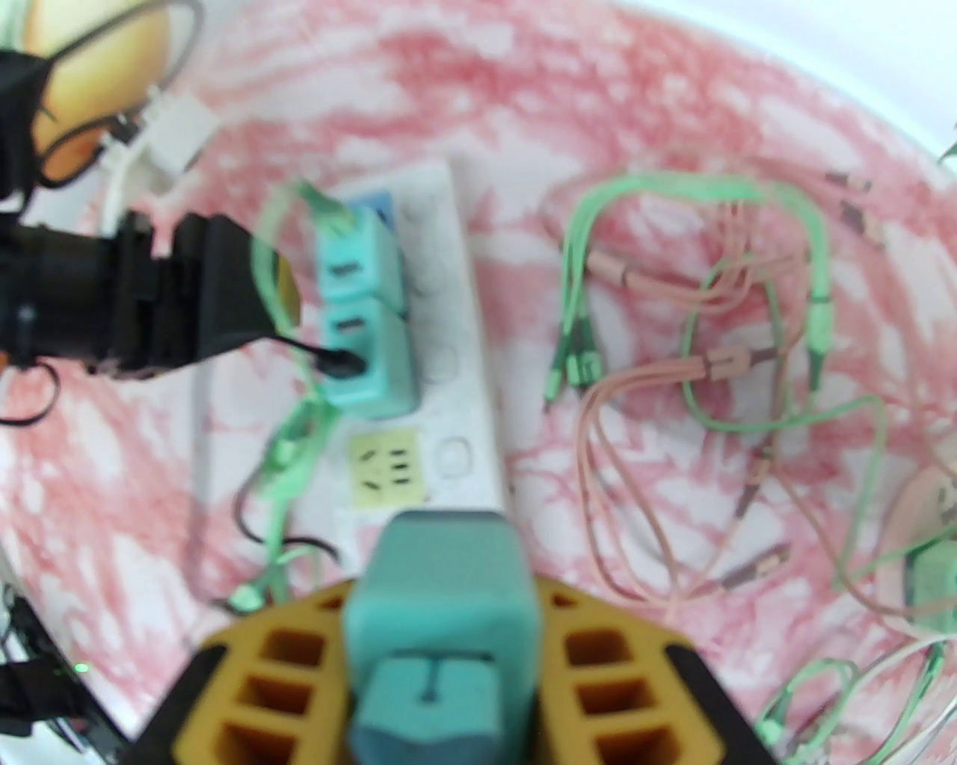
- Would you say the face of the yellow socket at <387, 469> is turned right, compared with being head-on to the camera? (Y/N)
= N
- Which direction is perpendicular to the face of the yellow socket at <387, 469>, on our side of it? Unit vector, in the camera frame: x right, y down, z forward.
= [-0.17, -0.20, -0.96]
